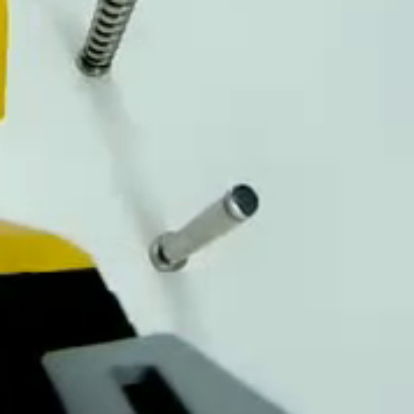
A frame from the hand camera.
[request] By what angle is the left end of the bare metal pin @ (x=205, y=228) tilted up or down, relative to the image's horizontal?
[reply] down by 35 deg
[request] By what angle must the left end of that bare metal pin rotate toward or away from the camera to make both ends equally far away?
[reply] turn it toward the camera by 57 deg
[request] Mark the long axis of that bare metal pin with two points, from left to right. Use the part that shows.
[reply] (x=152, y=263) and (x=255, y=191)
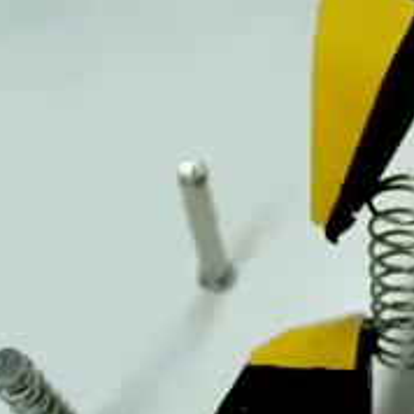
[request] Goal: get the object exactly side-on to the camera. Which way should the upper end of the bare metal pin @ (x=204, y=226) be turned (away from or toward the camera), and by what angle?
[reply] turn it away from the camera by 42 deg
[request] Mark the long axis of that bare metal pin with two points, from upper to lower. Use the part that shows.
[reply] (x=188, y=160) and (x=222, y=291)
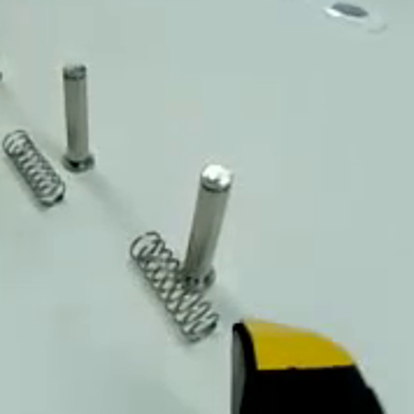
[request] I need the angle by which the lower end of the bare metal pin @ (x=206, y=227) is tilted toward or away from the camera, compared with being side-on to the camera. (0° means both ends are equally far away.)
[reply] away by 46 deg
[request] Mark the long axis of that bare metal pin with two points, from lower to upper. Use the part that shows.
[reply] (x=192, y=289) and (x=218, y=165)
